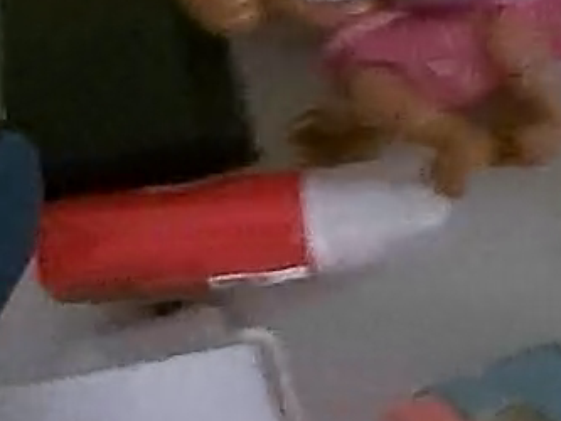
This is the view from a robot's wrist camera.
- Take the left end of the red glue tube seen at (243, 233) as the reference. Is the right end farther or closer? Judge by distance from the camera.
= closer
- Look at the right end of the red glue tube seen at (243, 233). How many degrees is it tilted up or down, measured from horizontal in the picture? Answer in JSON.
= {"direction": "up", "degrees": 7}
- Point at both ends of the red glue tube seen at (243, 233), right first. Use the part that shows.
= (453, 203) and (33, 252)
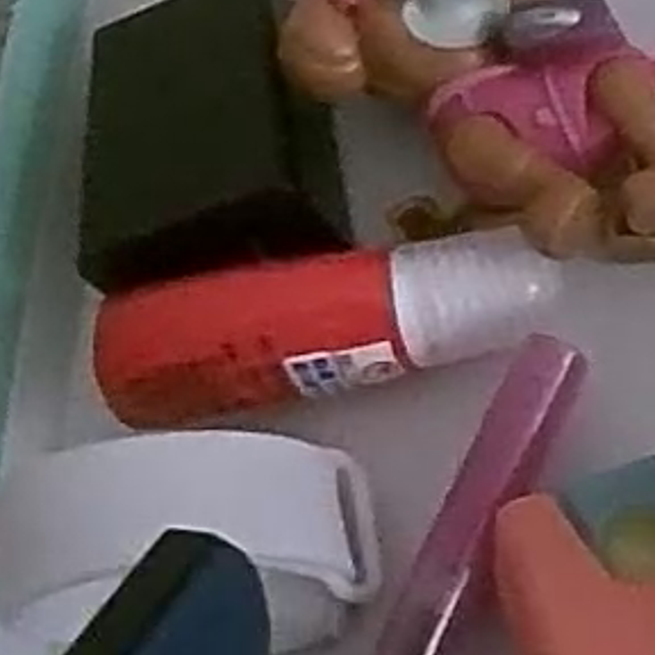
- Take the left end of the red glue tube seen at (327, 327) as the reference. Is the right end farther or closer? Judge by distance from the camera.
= closer
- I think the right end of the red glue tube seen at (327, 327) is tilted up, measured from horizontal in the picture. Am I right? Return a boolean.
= true
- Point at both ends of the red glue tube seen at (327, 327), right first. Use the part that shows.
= (564, 280) and (92, 372)
